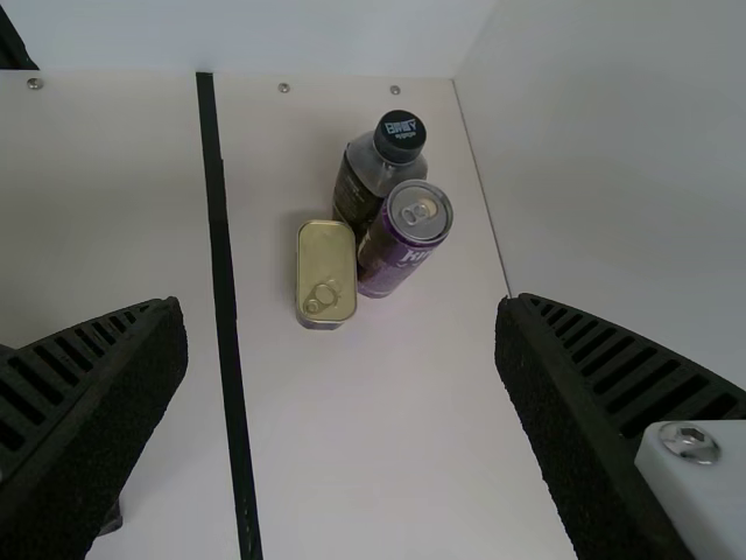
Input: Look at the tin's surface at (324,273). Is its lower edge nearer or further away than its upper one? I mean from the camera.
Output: Nearer.
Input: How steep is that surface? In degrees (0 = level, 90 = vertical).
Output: 2°.
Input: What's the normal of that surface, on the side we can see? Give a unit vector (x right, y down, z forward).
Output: (0.22, -0.28, -0.94)
